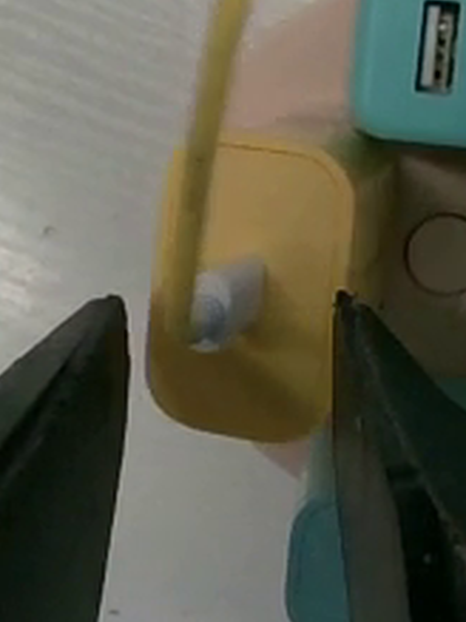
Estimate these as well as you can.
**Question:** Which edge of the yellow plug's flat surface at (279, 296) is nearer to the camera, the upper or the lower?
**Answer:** Upper.

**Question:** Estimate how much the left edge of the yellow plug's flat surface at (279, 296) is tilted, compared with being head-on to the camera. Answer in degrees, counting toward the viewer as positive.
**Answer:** -6

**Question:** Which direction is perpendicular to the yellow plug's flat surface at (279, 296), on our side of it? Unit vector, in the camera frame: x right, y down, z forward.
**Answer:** [-0.14, 0.25, -0.96]

